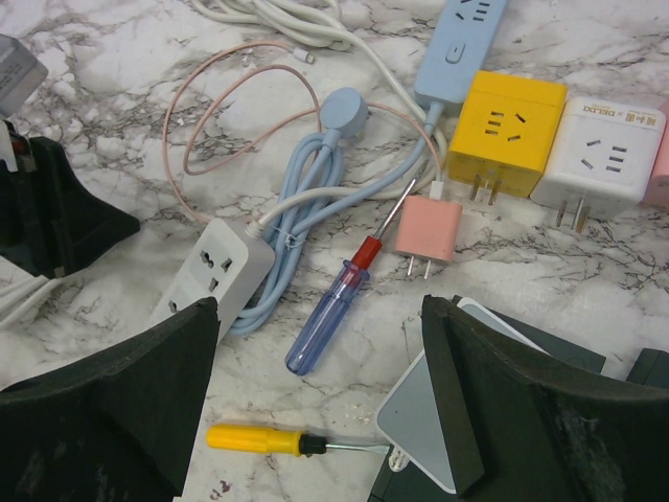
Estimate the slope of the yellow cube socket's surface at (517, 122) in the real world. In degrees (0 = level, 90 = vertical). 0°
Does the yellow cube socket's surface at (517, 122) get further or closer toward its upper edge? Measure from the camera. Further
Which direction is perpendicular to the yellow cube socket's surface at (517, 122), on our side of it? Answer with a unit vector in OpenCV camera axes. (-0.26, -0.16, -0.95)
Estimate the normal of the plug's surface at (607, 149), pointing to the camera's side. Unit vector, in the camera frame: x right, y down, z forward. (-0.27, -0.14, -0.95)
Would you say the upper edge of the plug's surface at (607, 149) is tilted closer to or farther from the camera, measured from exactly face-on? Farther from the camera
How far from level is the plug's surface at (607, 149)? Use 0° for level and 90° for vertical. 1°
